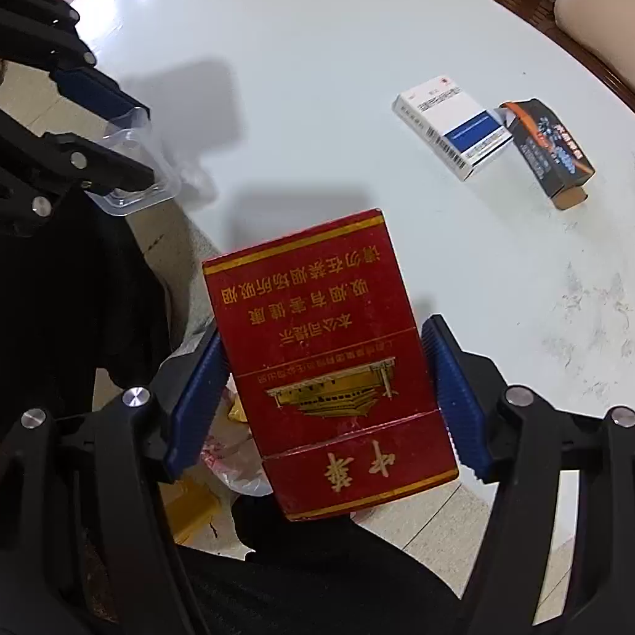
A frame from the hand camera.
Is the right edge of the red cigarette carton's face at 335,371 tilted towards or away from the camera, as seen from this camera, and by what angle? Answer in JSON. {"direction": "none", "degrees": 0}
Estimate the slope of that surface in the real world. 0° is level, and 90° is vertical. 12 degrees
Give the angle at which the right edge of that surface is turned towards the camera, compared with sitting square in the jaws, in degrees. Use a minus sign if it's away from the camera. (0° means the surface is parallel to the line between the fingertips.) 1
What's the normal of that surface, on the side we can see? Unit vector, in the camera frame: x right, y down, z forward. x=-0.05, y=-0.01, z=-1.00
